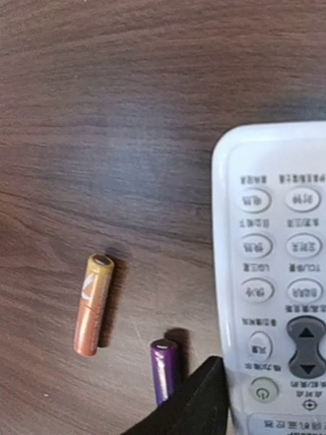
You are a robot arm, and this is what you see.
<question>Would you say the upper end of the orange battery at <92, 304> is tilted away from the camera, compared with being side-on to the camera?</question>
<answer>No.</answer>
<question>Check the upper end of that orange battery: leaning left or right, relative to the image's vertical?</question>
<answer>Right.</answer>
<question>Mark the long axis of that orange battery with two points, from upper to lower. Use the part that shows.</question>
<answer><103, 254> and <83, 355></answer>
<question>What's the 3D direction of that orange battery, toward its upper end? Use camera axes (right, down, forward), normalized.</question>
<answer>[0.34, -0.91, -0.23]</answer>
